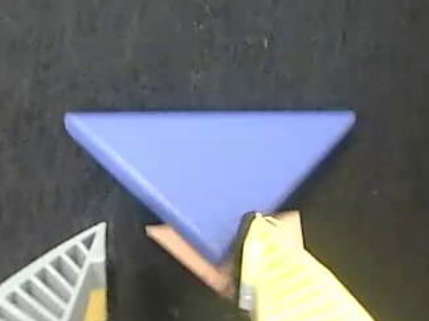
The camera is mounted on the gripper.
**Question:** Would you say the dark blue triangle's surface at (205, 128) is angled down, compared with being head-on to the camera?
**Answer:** No.

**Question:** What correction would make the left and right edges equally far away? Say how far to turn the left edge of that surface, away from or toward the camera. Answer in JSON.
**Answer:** {"turn": "away", "degrees": 7}

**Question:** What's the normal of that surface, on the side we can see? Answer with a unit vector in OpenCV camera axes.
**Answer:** x=0.12, y=-0.50, z=-0.86

